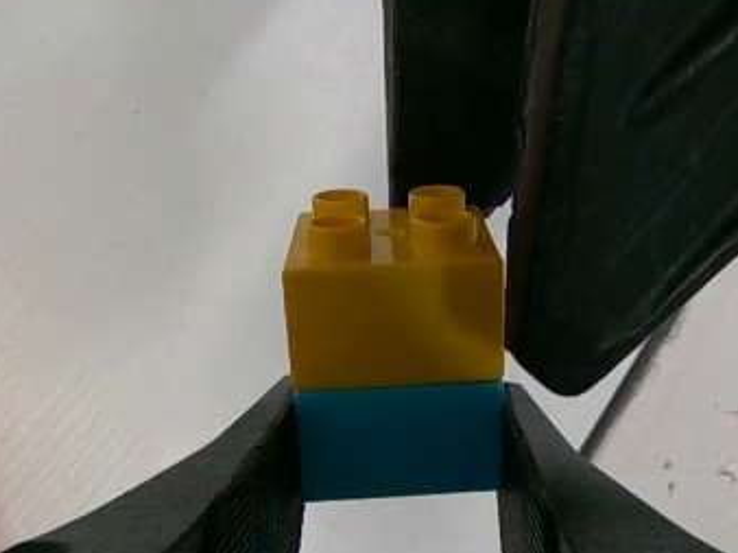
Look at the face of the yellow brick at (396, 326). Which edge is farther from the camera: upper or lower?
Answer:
Lower.
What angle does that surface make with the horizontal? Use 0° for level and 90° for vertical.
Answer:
28 degrees.
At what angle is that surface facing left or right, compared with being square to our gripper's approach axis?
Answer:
5 degrees right.
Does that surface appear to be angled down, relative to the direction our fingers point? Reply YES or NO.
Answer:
NO
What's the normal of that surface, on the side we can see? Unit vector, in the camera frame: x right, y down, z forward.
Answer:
[-0.01, 0.34, -0.94]
